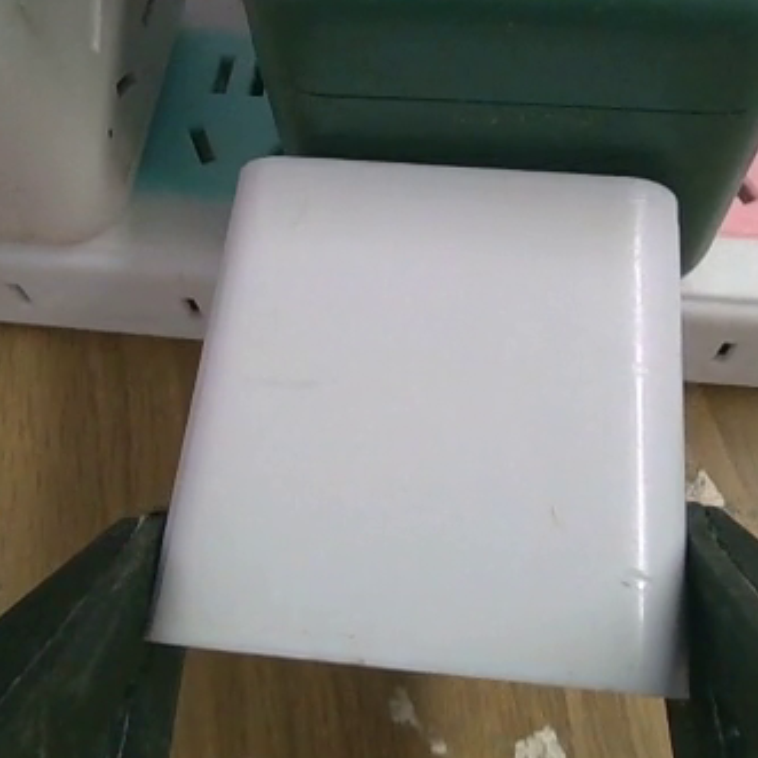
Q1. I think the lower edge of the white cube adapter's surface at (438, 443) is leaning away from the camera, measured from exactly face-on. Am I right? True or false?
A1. false

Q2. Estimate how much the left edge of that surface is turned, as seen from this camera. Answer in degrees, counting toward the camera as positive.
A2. -1

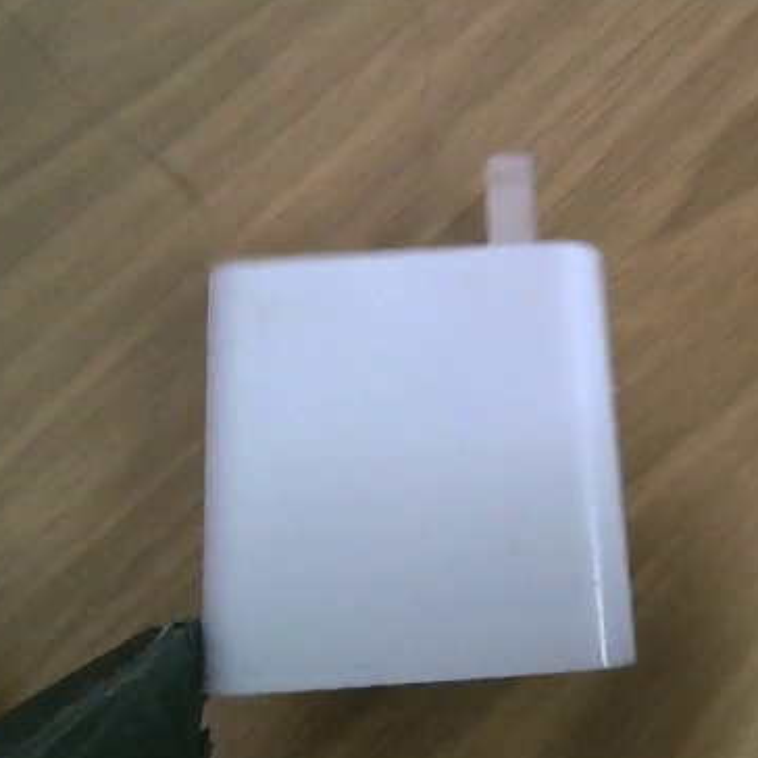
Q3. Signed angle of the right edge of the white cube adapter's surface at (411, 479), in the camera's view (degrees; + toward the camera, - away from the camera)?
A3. 7

